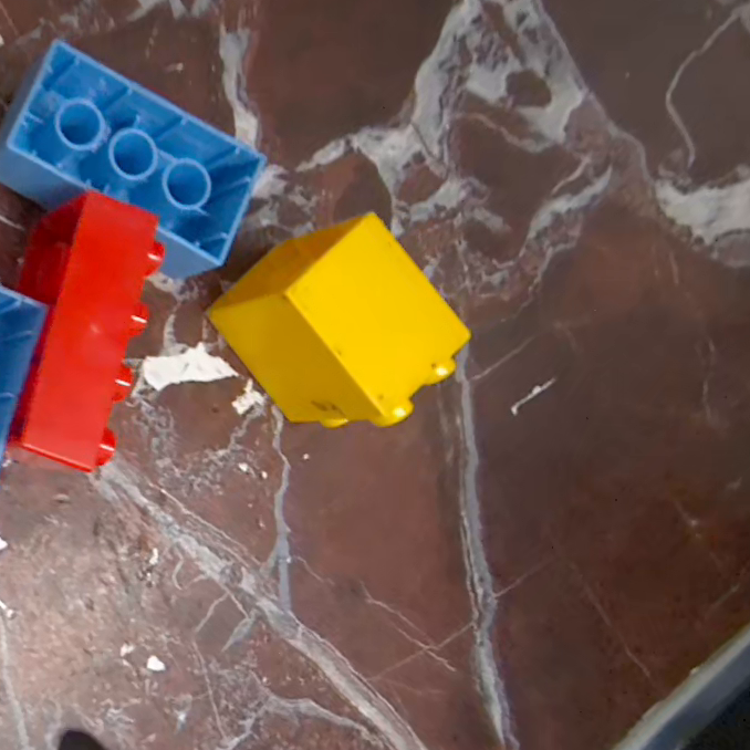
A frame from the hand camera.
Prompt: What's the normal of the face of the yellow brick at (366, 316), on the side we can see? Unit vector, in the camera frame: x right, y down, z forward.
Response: [0.66, -0.08, -0.74]

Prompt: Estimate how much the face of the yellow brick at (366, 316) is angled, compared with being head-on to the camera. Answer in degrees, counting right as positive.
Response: 41

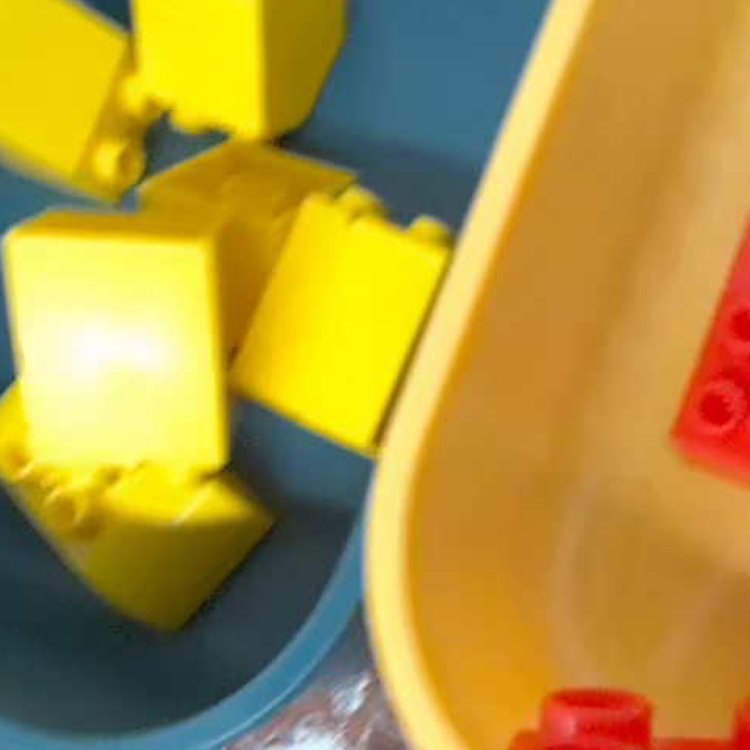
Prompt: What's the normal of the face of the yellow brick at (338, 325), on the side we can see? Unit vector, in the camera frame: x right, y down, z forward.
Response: [-0.34, -0.26, -0.91]

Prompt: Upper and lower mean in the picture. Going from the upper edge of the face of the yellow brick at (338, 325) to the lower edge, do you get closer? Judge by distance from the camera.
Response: yes

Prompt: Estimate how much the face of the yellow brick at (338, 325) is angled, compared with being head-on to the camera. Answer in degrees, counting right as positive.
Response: -22

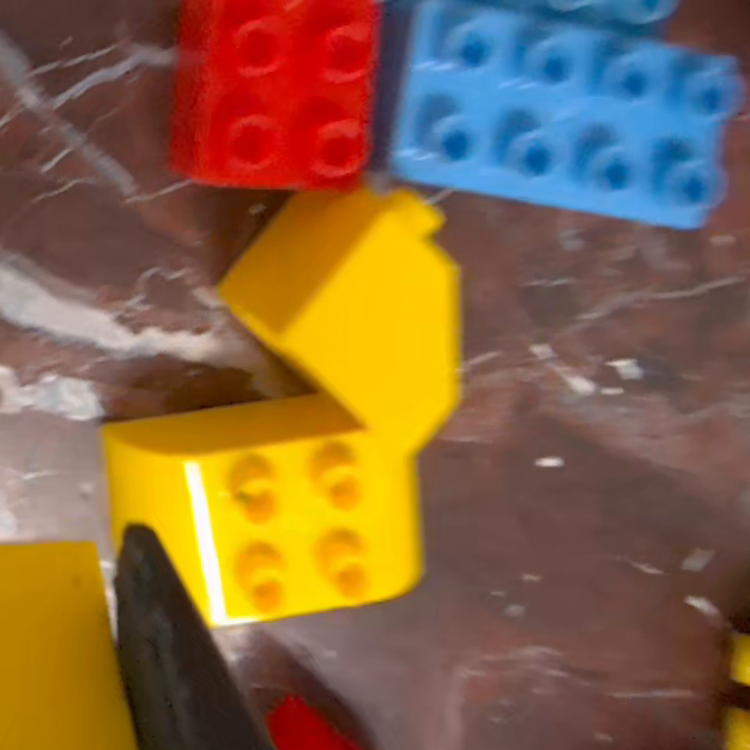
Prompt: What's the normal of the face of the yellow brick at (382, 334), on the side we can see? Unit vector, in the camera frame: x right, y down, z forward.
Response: [0.49, 0.31, -0.81]

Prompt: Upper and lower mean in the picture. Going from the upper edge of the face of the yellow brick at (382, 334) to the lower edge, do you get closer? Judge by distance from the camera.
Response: no

